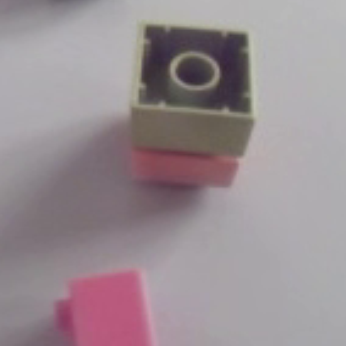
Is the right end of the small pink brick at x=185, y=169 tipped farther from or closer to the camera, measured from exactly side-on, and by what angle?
0°

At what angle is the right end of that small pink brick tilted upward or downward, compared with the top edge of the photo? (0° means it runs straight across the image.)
4° down

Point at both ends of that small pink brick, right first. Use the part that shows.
x=239, y=173 and x=131, y=165

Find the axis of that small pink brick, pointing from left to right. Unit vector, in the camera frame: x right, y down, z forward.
[1.00, 0.07, -0.02]

